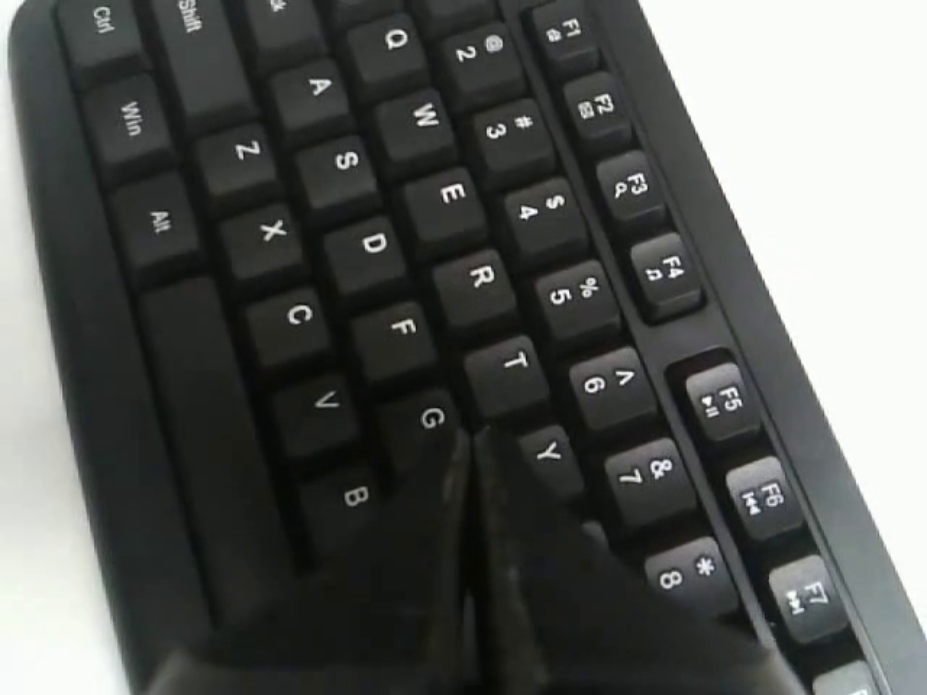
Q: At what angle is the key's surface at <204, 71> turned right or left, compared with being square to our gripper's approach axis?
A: left by 2°
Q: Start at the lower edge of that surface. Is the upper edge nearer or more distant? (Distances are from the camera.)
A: more distant
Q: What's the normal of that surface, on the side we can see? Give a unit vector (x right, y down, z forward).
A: (0.00, -0.16, -0.99)
